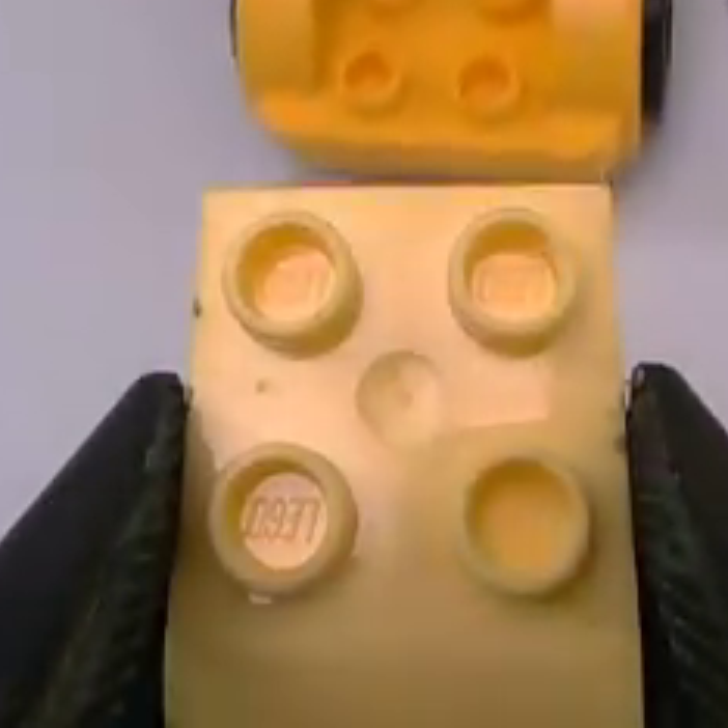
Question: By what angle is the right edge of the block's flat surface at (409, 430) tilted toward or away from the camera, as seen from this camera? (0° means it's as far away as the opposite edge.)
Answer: Toward by 4°.

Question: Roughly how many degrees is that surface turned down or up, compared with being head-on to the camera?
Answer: Up by 5°.

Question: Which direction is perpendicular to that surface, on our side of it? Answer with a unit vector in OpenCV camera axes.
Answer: [-0.10, -0.13, -0.99]

